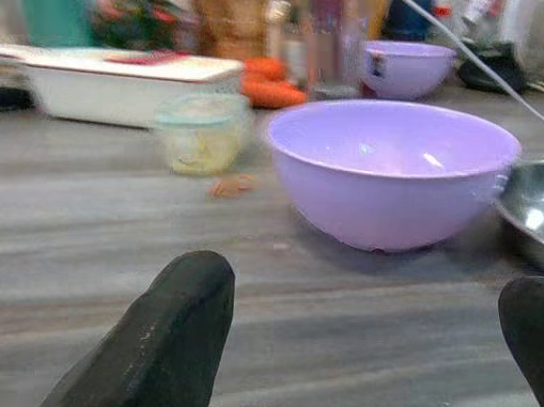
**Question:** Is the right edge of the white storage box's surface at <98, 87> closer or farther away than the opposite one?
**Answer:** closer

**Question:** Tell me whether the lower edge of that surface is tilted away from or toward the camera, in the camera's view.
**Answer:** away

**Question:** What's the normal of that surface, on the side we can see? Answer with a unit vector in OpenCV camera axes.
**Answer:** x=-0.39, y=0.46, z=-0.80

